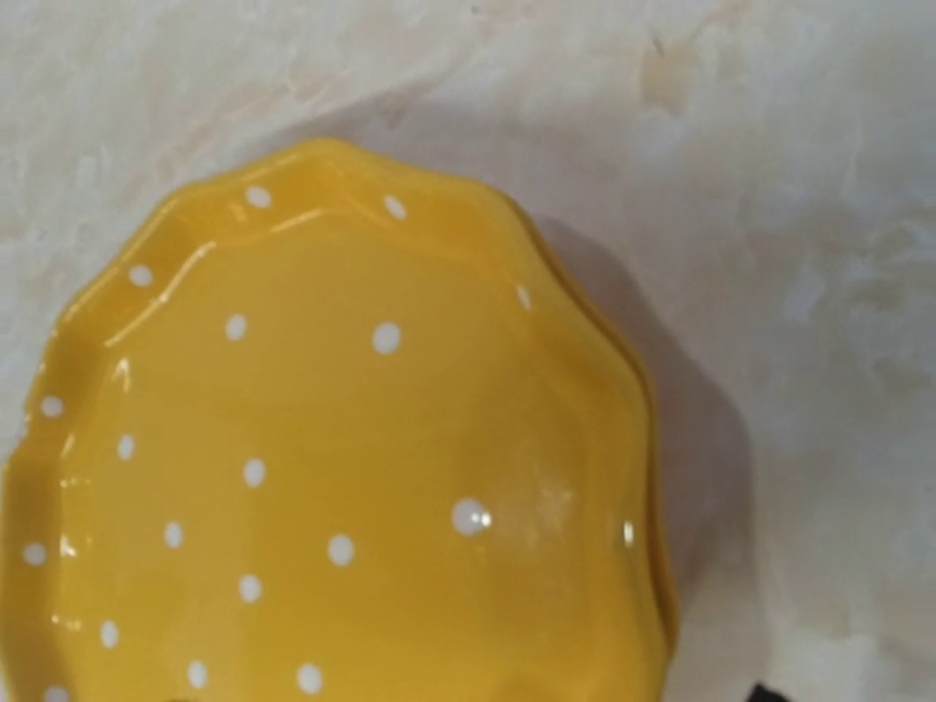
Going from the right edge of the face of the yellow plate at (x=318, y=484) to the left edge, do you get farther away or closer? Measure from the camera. farther away
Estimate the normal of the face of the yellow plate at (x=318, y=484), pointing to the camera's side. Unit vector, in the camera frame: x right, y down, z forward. x=-0.43, y=-0.21, z=-0.88
